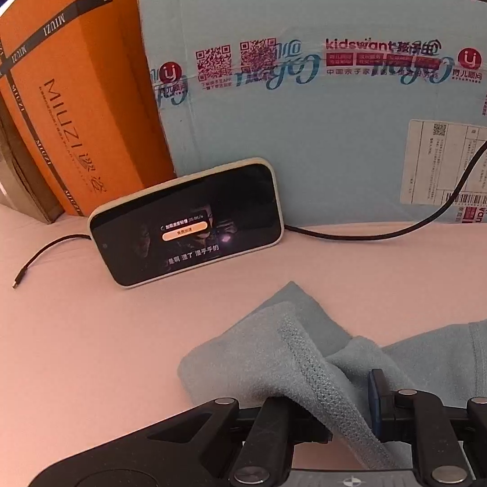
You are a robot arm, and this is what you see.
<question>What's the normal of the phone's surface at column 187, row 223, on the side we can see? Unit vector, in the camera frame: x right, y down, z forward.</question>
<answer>(0.09, 0.48, -0.87)</answer>
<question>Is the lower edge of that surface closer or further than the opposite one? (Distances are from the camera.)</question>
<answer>Further.</answer>
